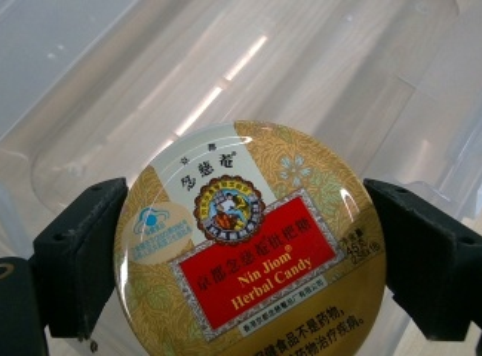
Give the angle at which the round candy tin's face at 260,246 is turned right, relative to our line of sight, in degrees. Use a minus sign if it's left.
10
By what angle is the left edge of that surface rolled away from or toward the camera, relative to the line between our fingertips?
Toward the camera by 2°.
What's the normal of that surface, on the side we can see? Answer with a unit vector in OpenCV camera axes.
[0.12, -0.15, -0.98]
